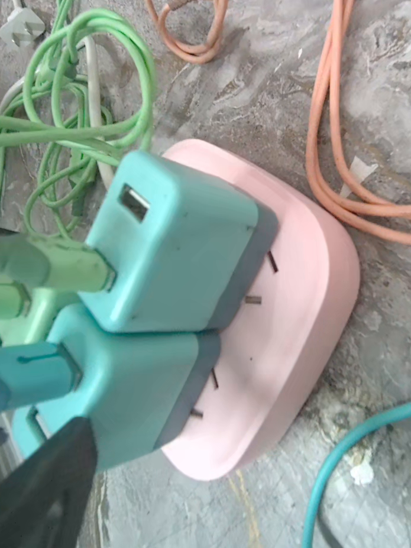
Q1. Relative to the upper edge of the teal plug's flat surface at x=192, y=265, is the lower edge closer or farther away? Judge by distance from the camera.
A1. farther away

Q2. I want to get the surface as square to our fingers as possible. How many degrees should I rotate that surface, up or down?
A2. turn it 11° up

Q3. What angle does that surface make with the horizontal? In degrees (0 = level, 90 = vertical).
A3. 86°

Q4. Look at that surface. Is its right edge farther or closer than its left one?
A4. farther

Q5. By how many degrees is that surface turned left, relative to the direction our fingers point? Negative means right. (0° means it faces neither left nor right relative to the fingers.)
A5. -40

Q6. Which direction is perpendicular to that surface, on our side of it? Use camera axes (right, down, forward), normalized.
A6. (0.53, 0.56, -0.64)

